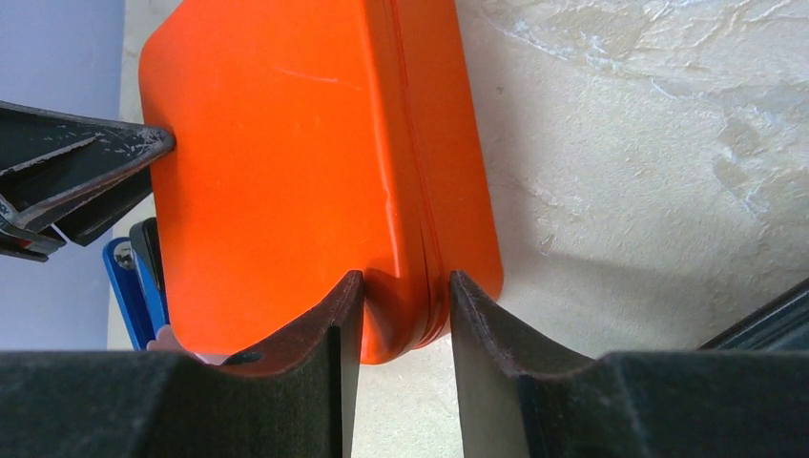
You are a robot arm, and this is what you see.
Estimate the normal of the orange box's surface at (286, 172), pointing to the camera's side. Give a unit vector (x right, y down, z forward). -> x=-0.63, y=0.07, z=-0.78
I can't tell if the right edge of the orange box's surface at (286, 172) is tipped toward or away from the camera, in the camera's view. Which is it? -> toward the camera
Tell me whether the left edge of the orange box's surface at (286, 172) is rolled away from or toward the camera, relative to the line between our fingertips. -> away from the camera
